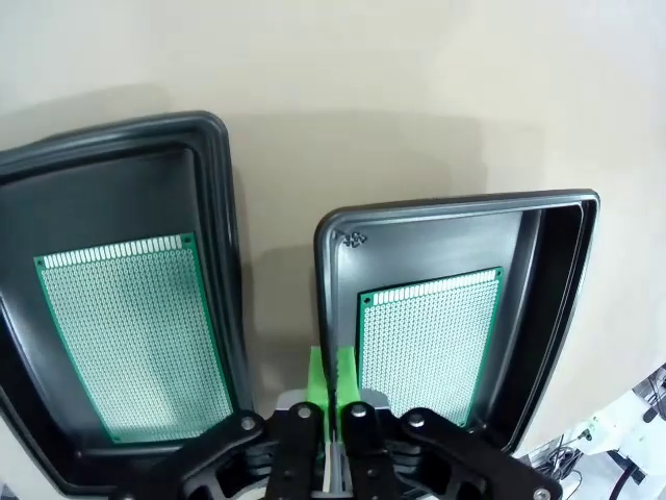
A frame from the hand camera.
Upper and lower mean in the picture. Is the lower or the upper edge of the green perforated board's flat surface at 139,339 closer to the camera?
upper
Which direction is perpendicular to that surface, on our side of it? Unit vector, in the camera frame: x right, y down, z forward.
[0.28, 0.37, -0.89]
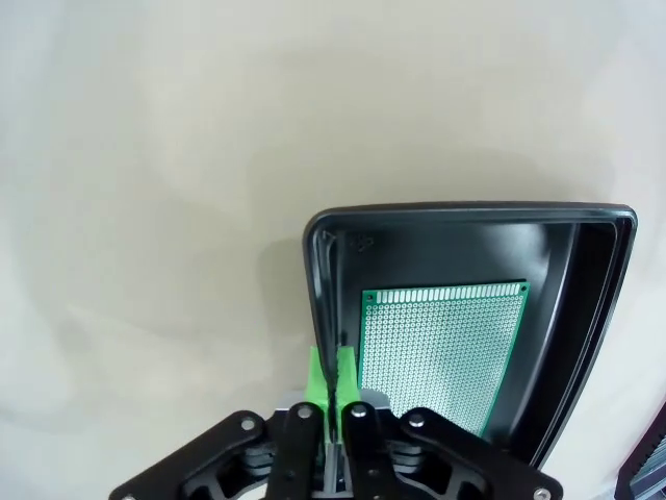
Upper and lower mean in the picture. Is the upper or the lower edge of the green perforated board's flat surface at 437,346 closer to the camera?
upper
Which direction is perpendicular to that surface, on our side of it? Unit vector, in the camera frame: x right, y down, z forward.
[0.07, 0.38, -0.92]
